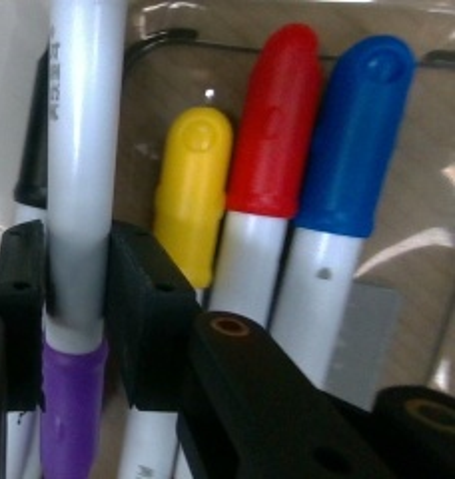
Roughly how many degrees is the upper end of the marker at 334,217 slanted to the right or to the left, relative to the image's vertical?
to the right by 15°
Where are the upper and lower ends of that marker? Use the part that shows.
384,36 and 291,377
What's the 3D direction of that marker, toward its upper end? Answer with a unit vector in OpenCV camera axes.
(0.21, -0.98, -0.08)
